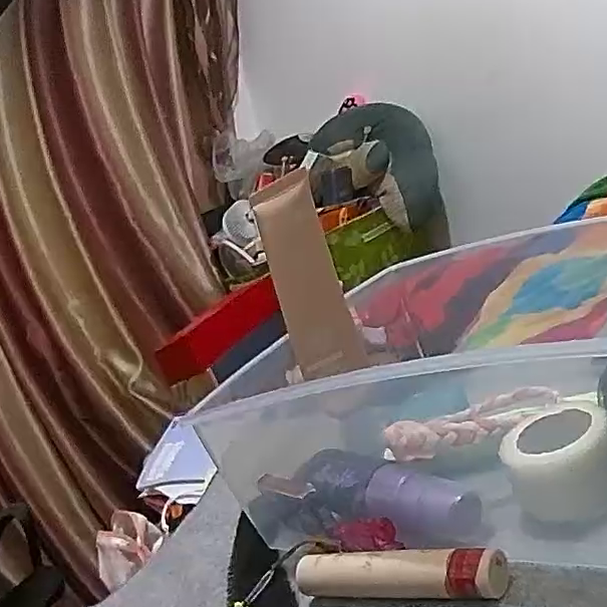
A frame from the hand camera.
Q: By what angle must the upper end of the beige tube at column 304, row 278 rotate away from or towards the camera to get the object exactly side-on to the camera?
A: turn it away from the camera by 5 deg
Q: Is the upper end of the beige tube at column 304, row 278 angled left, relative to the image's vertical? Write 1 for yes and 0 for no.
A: 1
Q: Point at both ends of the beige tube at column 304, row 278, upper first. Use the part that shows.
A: column 279, row 177 and column 336, row 379
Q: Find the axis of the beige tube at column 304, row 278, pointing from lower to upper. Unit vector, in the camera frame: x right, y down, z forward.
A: [-0.36, -0.93, -0.12]
